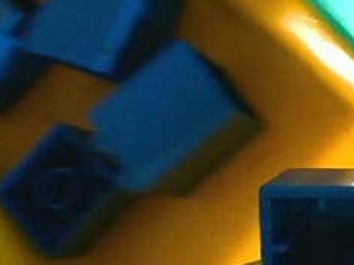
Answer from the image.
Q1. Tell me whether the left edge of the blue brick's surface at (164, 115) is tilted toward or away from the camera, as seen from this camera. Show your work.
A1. Normal (right, down, forward): [-0.42, -0.14, -0.90]
Result: away from the camera

